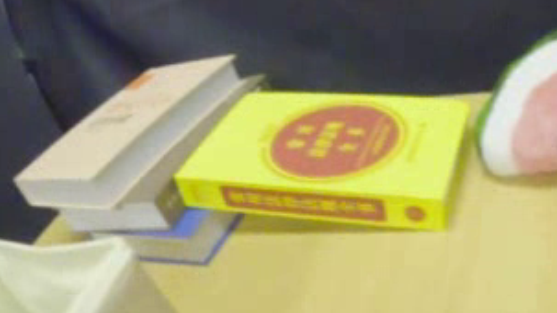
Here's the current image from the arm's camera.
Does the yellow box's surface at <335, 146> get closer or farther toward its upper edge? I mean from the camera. farther
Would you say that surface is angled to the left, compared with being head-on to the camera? yes
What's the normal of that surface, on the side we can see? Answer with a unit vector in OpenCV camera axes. [-0.21, -0.79, -0.58]
